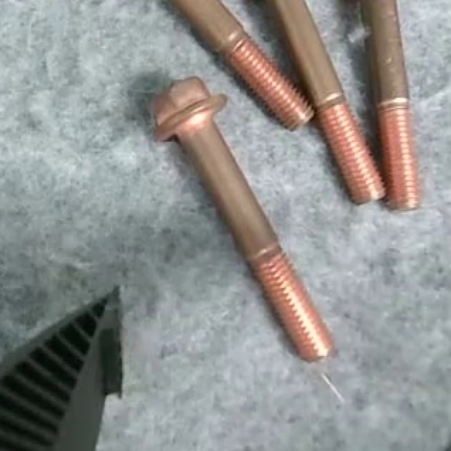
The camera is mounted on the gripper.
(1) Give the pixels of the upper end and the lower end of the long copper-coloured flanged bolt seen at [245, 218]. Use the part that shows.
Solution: [172, 84] and [320, 358]
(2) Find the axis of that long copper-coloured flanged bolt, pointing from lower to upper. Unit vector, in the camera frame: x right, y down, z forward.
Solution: (-0.47, -0.88, 0.00)
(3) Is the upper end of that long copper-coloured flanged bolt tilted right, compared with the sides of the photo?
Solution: No.
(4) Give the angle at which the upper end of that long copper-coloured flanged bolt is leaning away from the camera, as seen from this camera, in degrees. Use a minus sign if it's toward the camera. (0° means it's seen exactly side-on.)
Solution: -1
